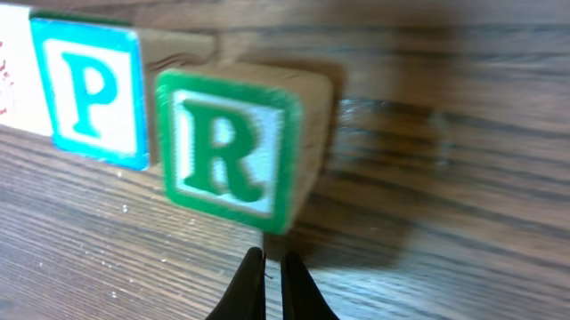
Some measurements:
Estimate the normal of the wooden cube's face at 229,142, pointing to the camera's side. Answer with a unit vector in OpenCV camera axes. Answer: x=-0.28, y=0.33, z=-0.90
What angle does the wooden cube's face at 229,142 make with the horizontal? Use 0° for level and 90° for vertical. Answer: 2°.
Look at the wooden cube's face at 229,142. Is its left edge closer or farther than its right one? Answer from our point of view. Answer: Farther.
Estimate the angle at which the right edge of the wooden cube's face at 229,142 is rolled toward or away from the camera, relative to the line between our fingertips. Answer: 17° toward.
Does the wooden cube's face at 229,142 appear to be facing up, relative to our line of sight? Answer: No.
